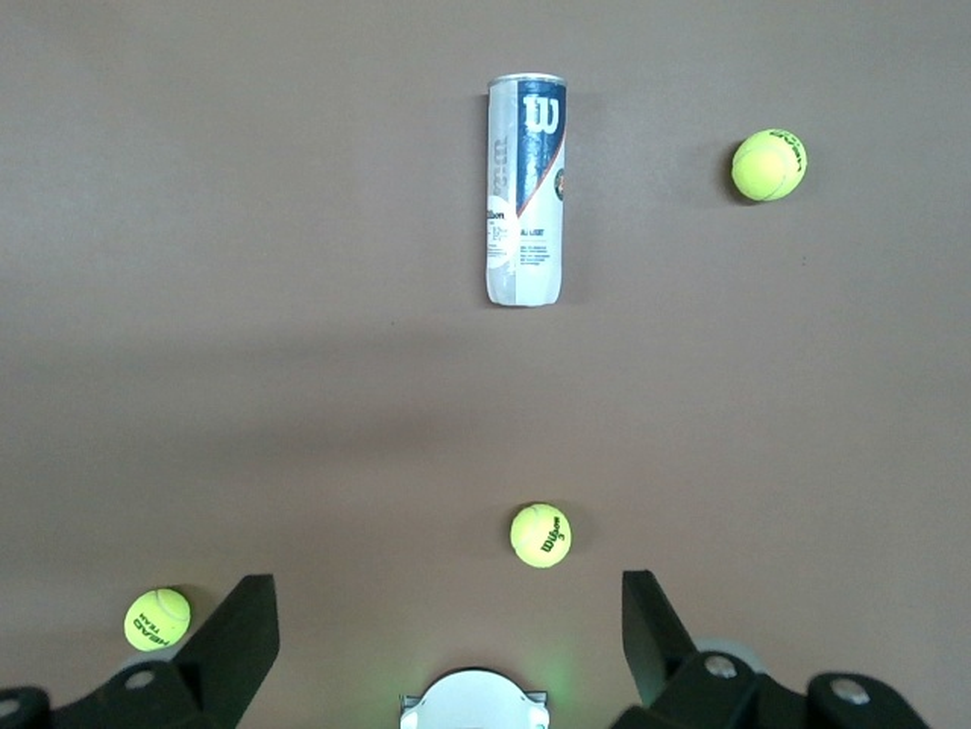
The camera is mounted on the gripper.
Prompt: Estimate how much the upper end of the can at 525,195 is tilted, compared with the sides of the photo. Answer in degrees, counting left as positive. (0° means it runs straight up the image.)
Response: -2

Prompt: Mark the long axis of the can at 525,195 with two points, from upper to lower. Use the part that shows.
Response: 530,73 and 520,306

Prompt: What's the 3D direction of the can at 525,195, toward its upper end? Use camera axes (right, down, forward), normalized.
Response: (0.03, -0.98, -0.22)

